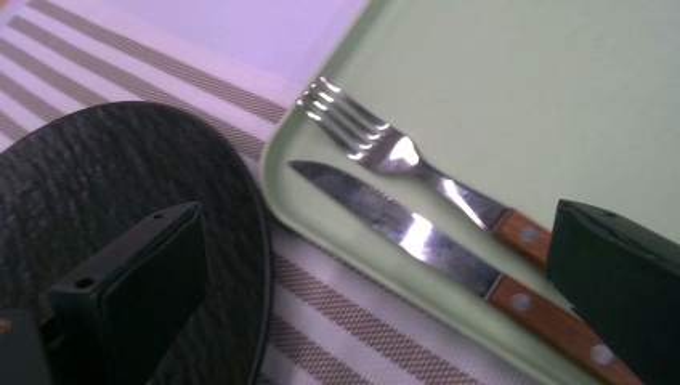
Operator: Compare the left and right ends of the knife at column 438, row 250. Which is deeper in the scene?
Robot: The left end.
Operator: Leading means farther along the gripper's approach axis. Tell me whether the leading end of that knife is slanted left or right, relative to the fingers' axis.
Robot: Left.
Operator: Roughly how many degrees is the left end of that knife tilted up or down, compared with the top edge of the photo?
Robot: Up by 33 degrees.
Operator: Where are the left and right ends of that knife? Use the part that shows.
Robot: column 292, row 157 and column 641, row 381
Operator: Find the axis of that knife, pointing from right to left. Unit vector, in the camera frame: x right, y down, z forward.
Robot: [-0.76, -0.49, 0.43]
